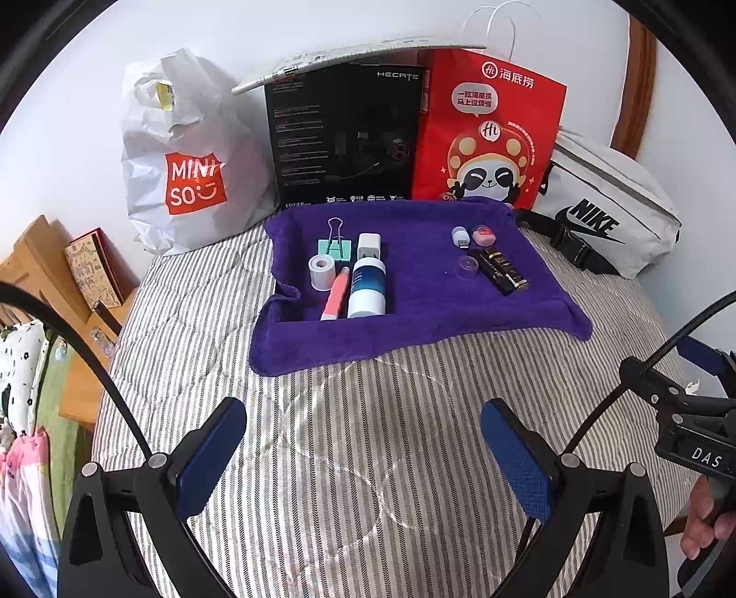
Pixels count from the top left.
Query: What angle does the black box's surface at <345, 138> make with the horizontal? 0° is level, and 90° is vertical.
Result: 89 degrees
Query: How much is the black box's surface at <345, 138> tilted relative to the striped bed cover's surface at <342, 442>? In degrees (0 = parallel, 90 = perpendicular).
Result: 90 degrees
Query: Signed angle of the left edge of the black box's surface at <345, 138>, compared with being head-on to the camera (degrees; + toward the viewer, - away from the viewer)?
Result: 4
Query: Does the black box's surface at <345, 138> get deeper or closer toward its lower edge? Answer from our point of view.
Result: deeper
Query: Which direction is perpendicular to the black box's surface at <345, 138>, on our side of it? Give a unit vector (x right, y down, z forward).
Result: x=0.13, y=0.74, z=-0.66
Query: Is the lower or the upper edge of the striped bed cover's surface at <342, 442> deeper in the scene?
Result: upper
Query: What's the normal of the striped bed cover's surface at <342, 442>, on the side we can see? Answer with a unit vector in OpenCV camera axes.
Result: x=0.02, y=-0.66, z=-0.75
